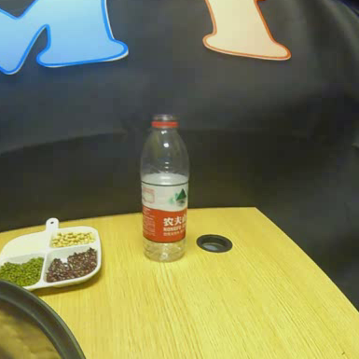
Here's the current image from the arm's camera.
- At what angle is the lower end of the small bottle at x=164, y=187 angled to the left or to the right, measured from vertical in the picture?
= 0 degrees
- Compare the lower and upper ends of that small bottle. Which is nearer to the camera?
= the upper end
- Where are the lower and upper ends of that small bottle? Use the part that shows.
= x=163, y=261 and x=163, y=115
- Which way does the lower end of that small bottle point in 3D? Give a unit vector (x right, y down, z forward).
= x=-0.02, y=0.99, z=0.10
